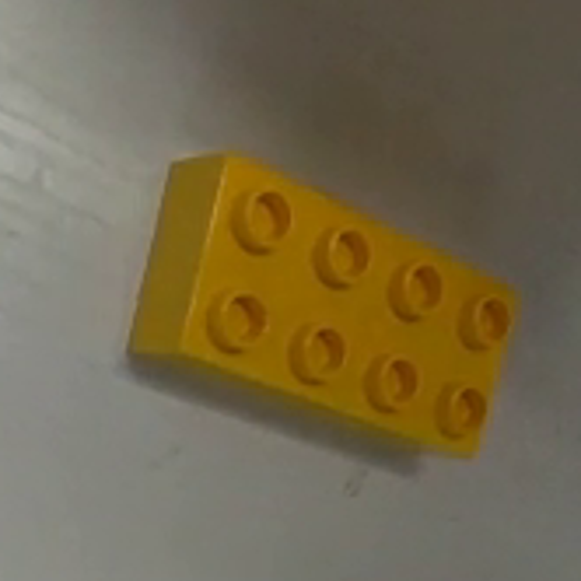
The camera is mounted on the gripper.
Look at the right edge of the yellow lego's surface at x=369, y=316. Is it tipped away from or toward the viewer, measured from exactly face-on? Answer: away
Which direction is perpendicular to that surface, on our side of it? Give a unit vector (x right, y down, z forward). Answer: [0.51, -0.01, -0.86]
